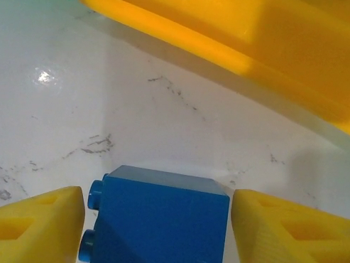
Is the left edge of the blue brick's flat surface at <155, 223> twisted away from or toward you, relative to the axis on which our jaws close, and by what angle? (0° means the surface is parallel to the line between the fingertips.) away from me by 1°
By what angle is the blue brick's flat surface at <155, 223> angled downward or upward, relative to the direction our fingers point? upward by 34°
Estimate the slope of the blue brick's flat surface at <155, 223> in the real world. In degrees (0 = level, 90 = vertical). 1°
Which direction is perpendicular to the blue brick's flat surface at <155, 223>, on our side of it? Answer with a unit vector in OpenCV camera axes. (0.04, -0.03, -1.00)
